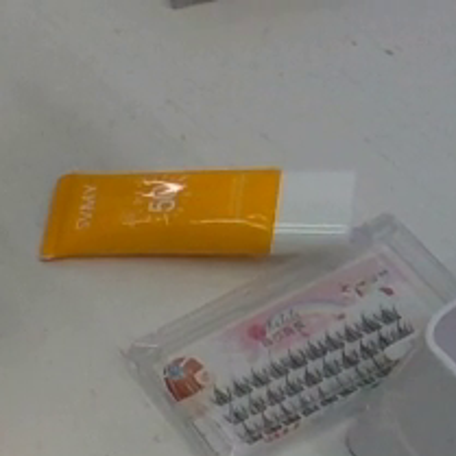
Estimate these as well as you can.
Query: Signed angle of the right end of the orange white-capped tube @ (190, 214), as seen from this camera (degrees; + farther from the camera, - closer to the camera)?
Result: -4
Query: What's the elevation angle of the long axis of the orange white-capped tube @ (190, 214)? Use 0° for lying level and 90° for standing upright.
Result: 10 degrees.
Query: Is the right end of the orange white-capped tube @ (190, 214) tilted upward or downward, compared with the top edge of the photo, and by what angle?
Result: 1 degree up.
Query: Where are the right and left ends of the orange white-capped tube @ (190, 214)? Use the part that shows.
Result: (354, 210) and (44, 218)
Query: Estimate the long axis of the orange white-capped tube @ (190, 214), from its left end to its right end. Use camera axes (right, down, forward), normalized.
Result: [1.00, 0.05, -0.02]
